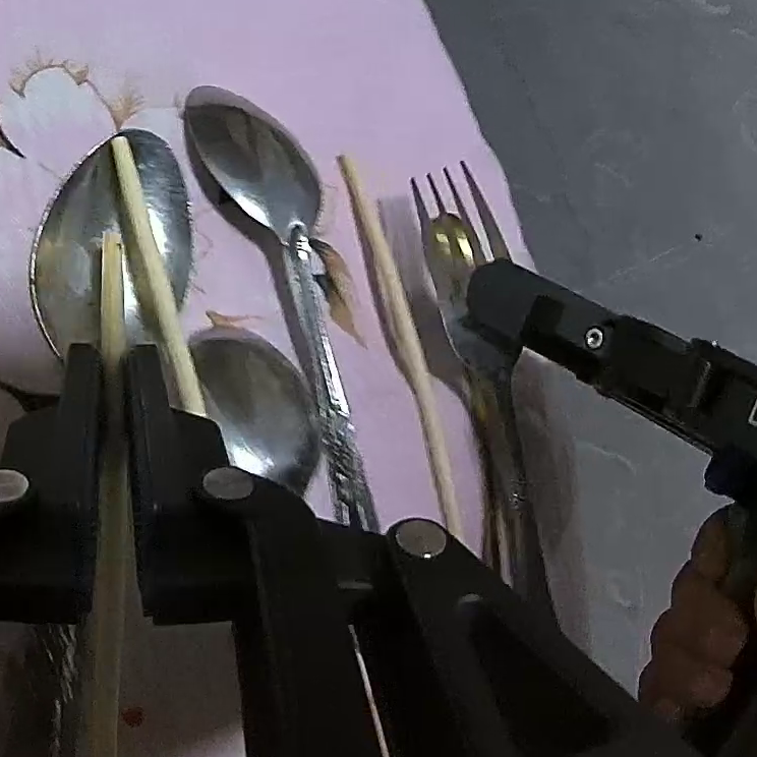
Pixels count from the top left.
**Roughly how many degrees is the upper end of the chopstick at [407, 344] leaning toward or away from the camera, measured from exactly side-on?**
Away from the camera by 5°

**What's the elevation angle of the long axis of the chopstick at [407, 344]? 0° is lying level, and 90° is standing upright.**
5°

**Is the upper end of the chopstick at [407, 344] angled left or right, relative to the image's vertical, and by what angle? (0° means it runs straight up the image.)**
Left by 17°

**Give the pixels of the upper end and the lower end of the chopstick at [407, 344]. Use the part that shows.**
[341, 154] and [456, 536]

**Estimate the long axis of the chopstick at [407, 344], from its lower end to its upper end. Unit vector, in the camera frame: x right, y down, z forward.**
x=-0.30, y=-0.95, z=0.04

